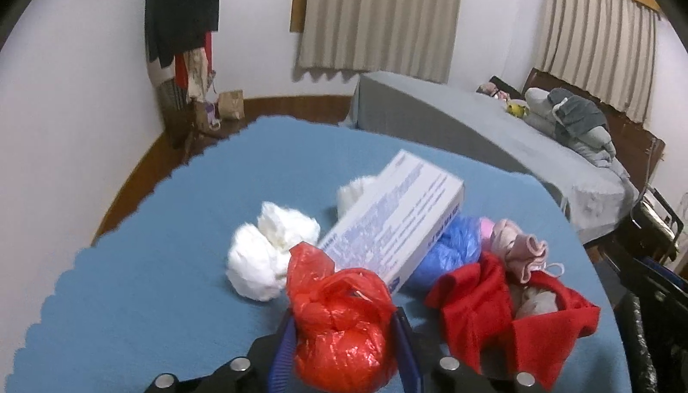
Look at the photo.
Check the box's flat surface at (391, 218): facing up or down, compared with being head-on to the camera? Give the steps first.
Normal (right, down, forward): x=-0.33, y=-0.48, z=-0.81
Result: up
